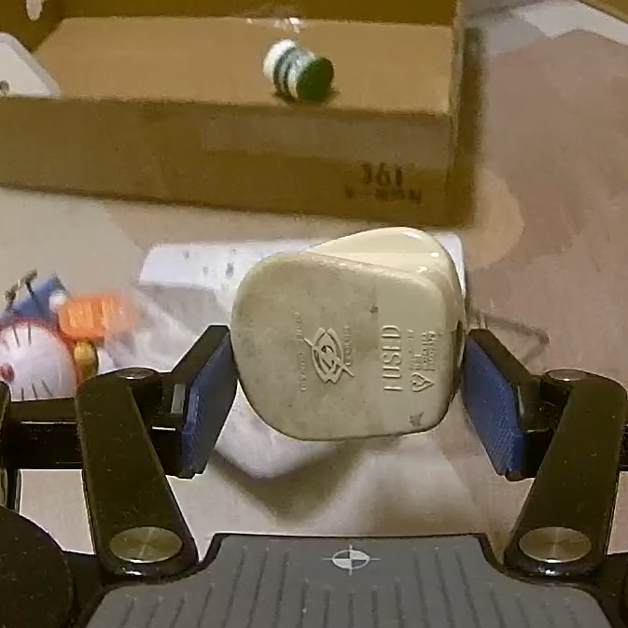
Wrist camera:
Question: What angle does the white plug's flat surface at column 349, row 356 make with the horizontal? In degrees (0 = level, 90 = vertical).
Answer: 55 degrees.

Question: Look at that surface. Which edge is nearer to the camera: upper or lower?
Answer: Upper.

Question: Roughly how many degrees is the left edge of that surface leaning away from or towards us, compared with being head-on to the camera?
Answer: Away by 11 degrees.

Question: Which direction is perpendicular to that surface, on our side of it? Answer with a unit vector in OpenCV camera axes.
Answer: [-0.23, 0.27, -0.93]

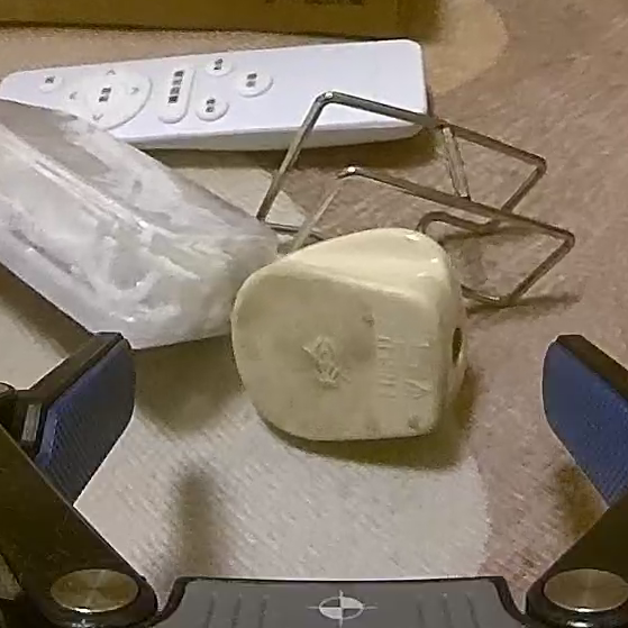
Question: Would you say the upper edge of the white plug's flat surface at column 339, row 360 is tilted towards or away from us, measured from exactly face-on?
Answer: Towards.

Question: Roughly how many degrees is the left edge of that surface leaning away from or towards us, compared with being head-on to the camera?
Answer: Away by 23 degrees.

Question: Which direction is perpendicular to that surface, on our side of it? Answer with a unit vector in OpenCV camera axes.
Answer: [-0.38, 0.39, -0.84]

